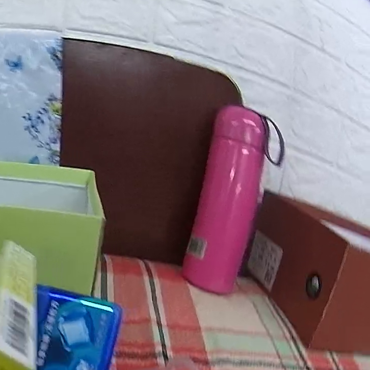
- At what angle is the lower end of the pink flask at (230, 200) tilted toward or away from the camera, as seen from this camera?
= 5 degrees toward
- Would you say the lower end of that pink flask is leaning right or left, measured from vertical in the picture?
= left
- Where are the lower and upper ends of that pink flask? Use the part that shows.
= (202, 289) and (249, 108)
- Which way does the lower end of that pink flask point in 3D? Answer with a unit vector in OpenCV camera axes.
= [-0.29, 0.95, -0.07]
